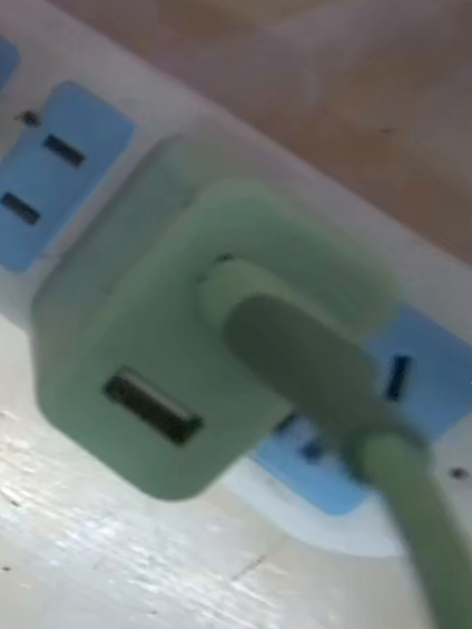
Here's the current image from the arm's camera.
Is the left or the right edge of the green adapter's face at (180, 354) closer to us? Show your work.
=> Normal (right, down, forward): x=0.26, y=0.24, z=-0.94
Result: the left edge
